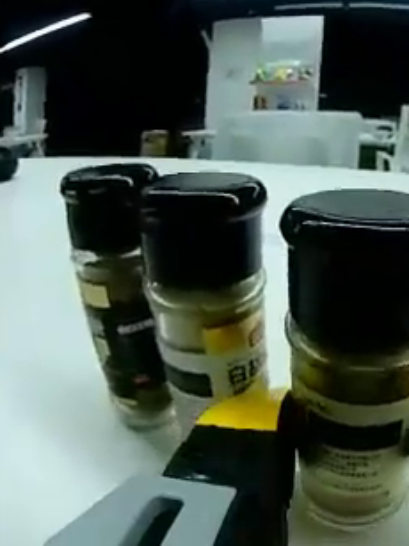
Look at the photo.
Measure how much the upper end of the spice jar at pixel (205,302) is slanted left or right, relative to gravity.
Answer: Right by 3°.
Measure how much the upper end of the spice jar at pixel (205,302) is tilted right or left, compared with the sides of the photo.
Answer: Left by 3°.
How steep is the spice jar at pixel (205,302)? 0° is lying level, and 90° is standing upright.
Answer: 86°.
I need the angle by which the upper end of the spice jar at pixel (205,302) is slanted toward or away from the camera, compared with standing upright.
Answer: Away by 3°.
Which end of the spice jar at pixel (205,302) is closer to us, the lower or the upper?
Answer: Upper.
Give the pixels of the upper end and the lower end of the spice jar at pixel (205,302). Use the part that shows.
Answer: (205,172) and (218,431)
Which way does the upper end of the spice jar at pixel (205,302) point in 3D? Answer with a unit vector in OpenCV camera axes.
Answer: (-0.02, -0.94, -0.35)
